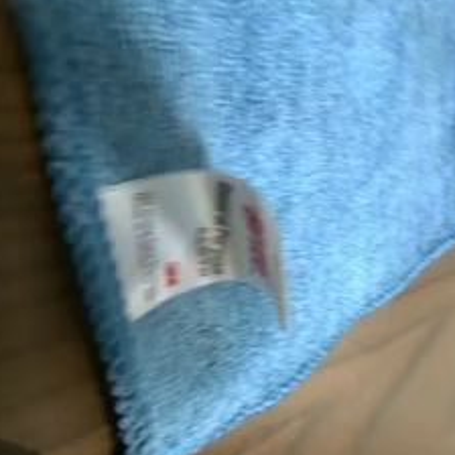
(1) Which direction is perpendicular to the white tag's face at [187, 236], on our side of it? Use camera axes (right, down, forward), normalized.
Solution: (0.72, 0.12, -0.68)
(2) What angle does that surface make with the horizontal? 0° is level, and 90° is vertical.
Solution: 5 degrees.
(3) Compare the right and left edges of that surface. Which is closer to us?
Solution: Left.
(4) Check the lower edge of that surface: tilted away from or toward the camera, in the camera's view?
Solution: Away.
